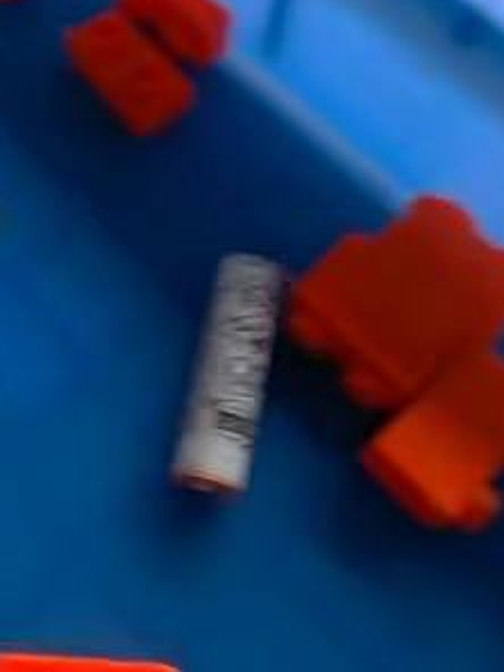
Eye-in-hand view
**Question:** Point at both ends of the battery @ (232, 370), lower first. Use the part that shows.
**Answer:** (206, 489) and (258, 256)

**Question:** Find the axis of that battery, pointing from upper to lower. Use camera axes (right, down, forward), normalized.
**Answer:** (-0.21, 0.91, -0.36)

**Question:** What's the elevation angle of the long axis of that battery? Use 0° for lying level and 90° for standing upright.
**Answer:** 0°

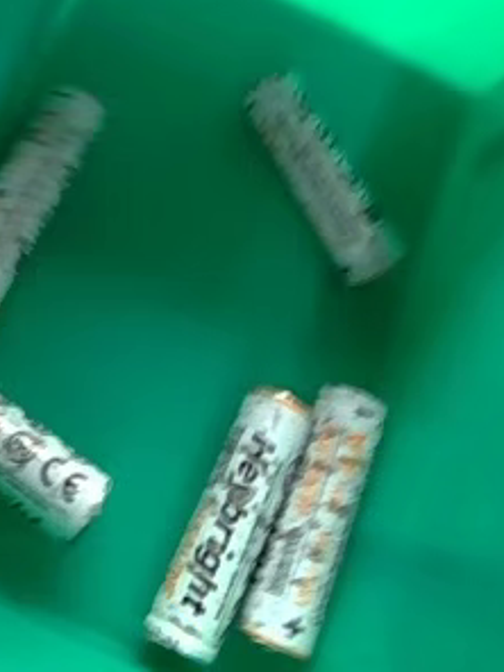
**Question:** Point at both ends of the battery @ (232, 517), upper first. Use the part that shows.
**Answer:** (286, 392) and (173, 653)

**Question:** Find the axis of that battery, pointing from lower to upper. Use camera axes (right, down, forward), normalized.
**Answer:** (0.41, -0.86, 0.30)

